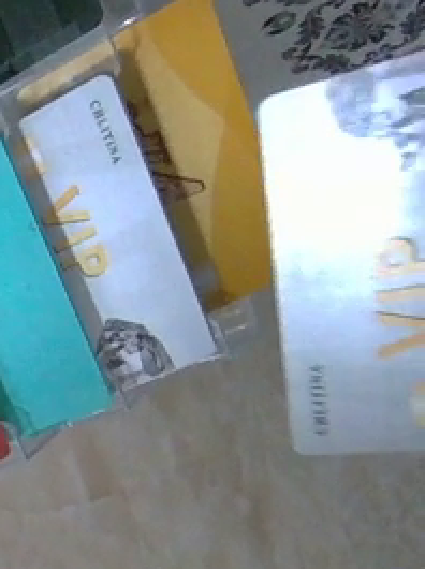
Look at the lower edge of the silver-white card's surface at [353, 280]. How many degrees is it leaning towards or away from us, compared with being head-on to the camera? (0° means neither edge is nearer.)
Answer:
17 deg away from us
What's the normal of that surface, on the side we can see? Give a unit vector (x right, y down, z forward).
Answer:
(-0.12, 0.29, -0.95)
